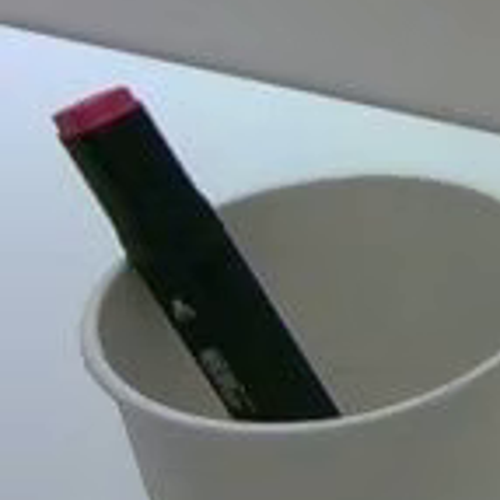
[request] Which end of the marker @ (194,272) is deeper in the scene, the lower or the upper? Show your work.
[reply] Ends: upper (85,100); lower (300,437)
Axis, lower to upper (right, down, forward): x=-0.49, y=-0.86, z=-0.16
Result: lower
